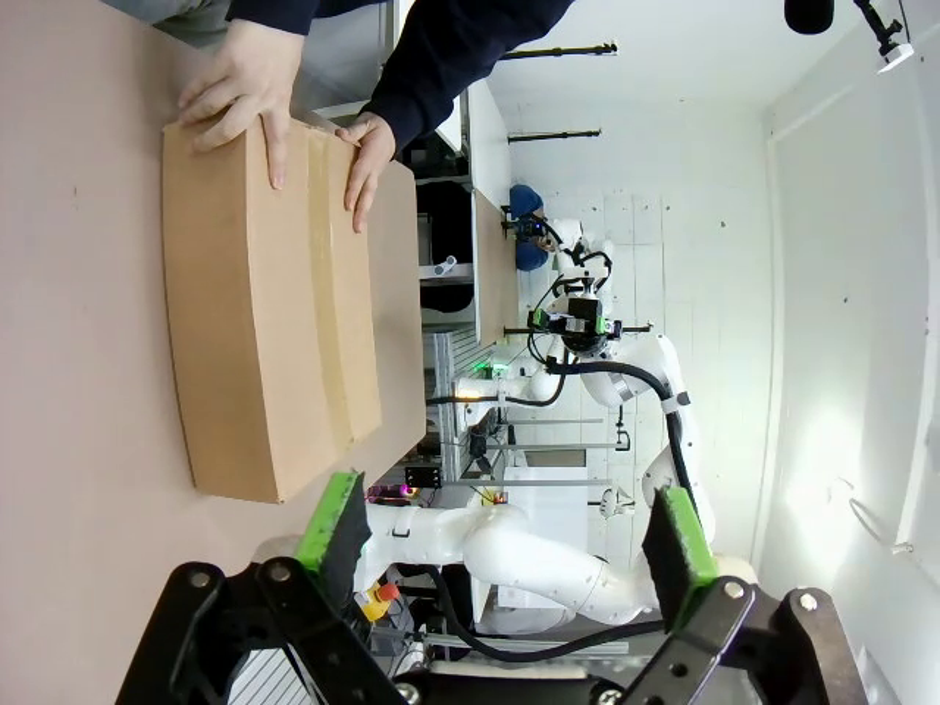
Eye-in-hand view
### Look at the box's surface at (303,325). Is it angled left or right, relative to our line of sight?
right

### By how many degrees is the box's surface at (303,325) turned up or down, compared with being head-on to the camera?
4° up

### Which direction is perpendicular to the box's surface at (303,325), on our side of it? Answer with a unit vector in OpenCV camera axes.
x=0.97, y=-0.02, z=-0.22

